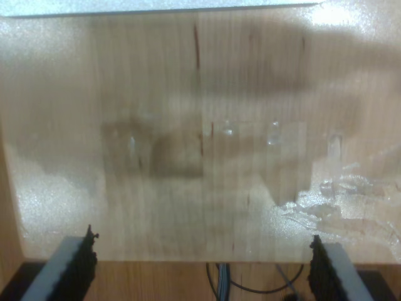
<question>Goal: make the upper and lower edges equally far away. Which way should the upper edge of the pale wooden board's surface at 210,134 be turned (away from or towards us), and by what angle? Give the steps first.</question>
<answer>Normal (right, down, forward): [-0.06, 0.29, -0.96]
Result: turn it away from us by 14°</answer>
